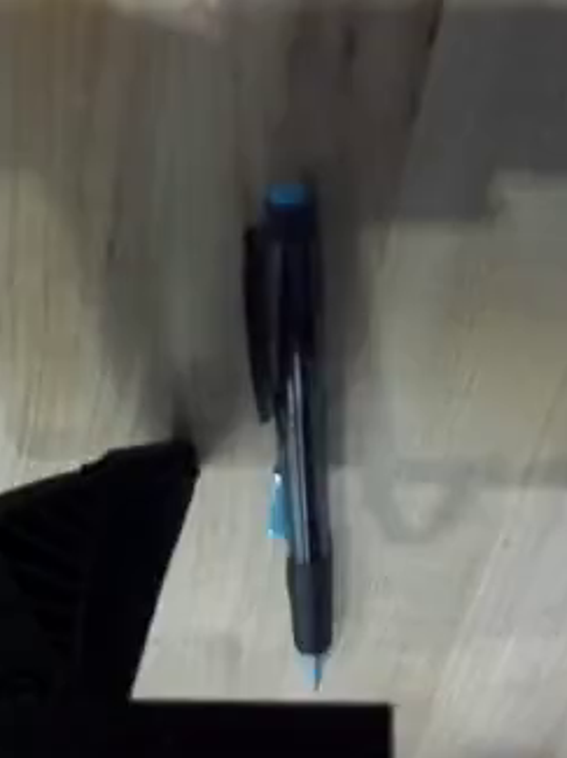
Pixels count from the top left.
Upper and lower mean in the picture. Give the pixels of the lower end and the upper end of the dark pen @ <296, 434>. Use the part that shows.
<320, 686> and <272, 185>

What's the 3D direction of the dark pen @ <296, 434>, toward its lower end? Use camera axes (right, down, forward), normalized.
(0.08, 0.84, 0.54)

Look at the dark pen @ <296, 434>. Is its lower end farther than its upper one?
Yes

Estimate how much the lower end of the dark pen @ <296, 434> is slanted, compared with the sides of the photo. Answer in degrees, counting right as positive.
5

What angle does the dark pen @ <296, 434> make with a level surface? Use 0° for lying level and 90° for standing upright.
0 degrees

